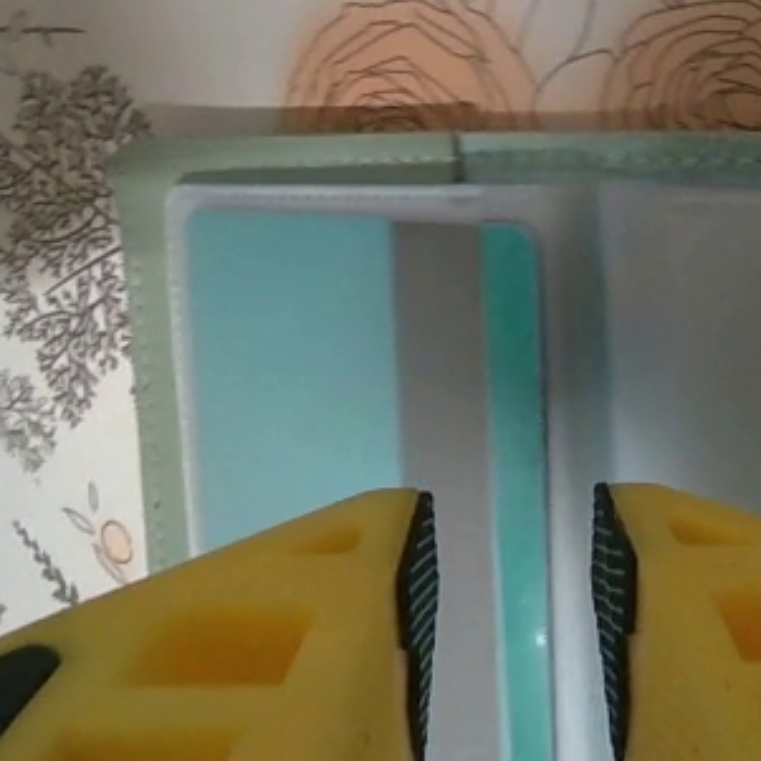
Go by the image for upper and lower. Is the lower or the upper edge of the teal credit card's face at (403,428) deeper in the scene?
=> Lower
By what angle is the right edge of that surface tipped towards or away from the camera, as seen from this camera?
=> 38 degrees towards
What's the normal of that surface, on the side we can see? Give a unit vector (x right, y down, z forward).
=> x=-0.60, y=0.28, z=-0.75
